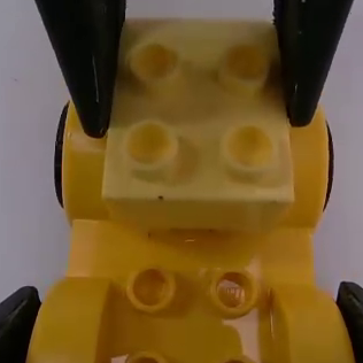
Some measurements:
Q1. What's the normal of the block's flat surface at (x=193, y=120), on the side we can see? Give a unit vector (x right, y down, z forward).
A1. (-0.04, -0.32, -0.95)

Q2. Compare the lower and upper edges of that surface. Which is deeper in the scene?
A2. Upper

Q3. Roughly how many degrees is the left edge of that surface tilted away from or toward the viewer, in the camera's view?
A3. Away by 1°

